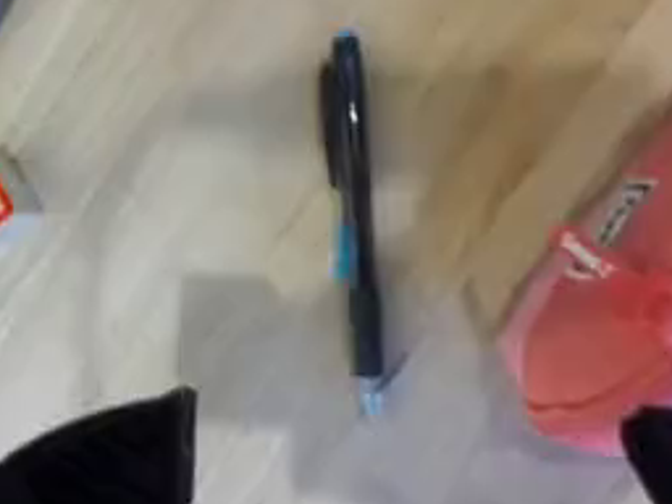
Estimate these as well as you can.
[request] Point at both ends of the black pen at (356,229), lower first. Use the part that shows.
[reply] (375,415) and (337,33)
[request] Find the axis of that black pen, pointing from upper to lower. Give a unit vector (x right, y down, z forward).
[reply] [0.11, 0.99, -0.07]
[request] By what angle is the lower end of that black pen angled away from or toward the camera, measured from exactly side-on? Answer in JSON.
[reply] {"direction": "toward", "degrees": 5}
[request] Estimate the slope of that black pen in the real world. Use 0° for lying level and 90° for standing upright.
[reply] 0°.
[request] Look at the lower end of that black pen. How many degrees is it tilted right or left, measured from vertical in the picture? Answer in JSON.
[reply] {"direction": "right", "degrees": 6}
